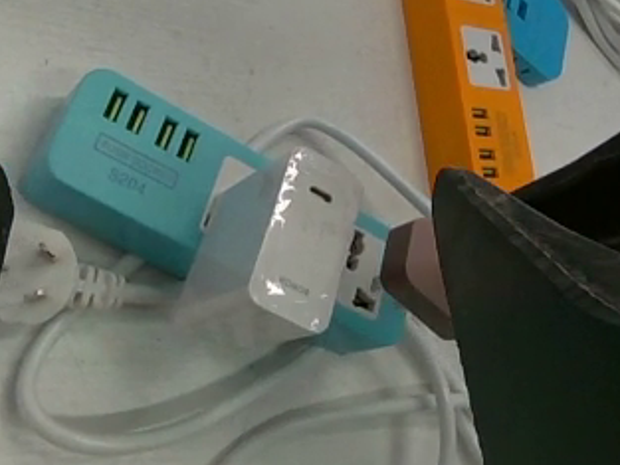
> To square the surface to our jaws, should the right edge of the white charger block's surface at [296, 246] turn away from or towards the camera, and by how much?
turn it towards the camera by 29°
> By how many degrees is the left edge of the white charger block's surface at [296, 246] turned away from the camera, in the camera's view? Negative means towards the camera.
-33
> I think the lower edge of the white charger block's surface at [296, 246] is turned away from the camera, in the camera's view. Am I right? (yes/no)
no
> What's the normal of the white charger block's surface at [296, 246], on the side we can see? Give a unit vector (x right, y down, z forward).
(0.54, -0.23, -0.81)
